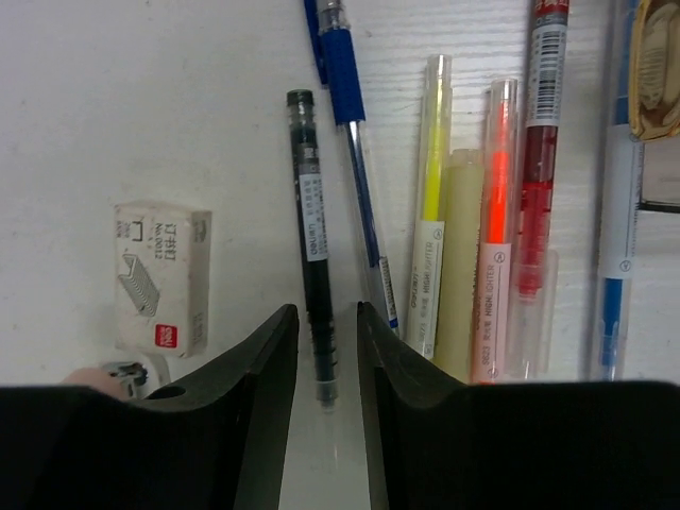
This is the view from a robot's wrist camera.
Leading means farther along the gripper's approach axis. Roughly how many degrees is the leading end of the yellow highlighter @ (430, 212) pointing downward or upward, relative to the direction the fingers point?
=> Up by 48°
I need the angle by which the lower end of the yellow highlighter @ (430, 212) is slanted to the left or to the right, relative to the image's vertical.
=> Left by 3°
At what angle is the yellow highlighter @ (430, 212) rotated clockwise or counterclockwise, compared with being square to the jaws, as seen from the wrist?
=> CW by 4°
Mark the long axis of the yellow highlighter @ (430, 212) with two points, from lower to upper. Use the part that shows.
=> (420, 357) and (439, 55)
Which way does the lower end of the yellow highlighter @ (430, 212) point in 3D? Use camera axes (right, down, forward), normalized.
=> [-0.03, 0.99, 0.13]
